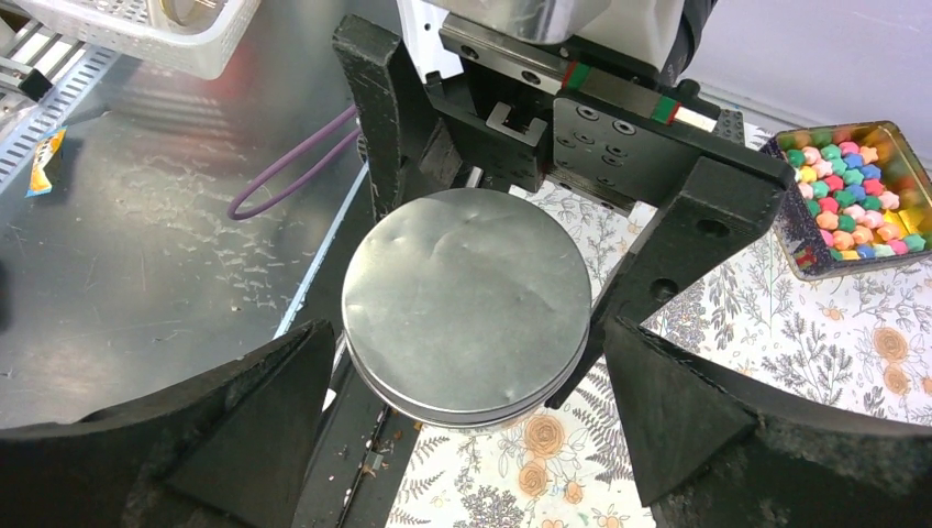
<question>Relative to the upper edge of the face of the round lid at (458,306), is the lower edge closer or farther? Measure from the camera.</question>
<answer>closer</answer>
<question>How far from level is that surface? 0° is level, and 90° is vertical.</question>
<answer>7 degrees</answer>
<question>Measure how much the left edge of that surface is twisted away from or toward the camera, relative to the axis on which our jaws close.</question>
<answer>1 degree away</answer>
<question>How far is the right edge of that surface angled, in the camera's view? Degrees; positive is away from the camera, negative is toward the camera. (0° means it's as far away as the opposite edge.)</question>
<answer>-3</answer>
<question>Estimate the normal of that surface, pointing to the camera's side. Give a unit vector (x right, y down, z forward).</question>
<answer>(-0.04, -0.42, -0.91)</answer>
